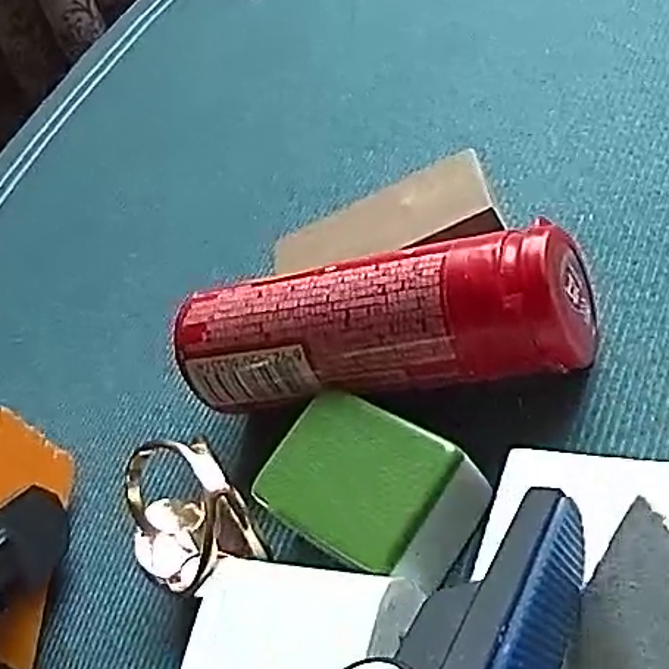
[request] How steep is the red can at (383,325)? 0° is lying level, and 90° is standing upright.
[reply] 1°
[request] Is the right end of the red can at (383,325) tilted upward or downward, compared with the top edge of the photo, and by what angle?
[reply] up by 8°
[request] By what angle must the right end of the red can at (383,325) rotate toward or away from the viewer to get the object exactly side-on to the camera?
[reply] turn it away from the viewer by 28°
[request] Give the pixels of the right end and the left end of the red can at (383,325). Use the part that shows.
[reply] (593,296) and (174,355)
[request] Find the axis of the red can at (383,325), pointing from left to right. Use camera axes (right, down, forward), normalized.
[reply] x=0.86, y=-0.12, z=-0.49
